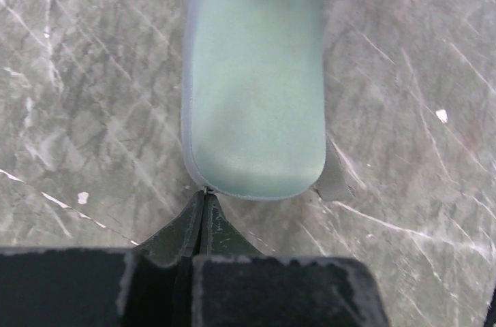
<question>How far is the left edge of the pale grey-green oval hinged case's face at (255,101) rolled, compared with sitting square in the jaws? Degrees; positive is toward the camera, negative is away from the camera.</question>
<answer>5</answer>
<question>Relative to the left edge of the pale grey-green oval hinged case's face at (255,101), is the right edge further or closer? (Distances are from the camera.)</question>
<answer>further</answer>
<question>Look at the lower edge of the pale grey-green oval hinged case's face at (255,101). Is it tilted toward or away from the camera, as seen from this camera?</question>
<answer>toward</answer>
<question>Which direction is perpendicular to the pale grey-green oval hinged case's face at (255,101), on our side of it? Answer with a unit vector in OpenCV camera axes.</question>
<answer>(0.18, -0.23, -0.96)</answer>
